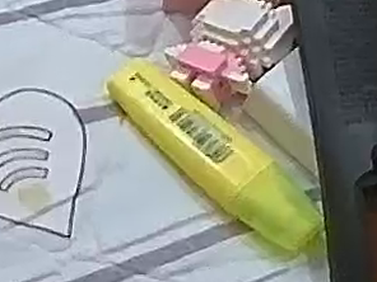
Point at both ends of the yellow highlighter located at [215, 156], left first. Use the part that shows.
[120, 66] and [311, 243]
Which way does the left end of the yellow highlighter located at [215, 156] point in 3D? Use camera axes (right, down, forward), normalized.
x=-0.66, y=-0.64, z=0.38
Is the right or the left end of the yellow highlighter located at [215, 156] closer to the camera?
The right end.
